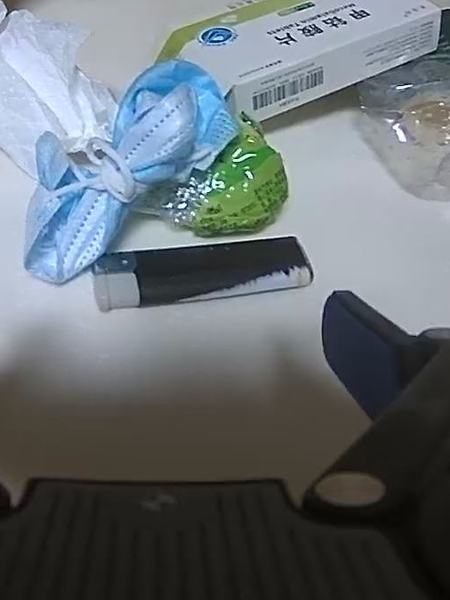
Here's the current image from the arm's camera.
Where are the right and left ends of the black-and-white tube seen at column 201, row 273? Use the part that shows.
column 312, row 259 and column 90, row 285
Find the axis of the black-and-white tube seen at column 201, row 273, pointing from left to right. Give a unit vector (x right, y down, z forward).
[0.93, -0.12, 0.35]
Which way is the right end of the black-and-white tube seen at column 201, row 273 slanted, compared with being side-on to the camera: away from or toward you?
Away from me.
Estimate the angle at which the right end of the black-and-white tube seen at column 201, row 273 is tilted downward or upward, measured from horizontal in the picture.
Upward by 7 degrees.
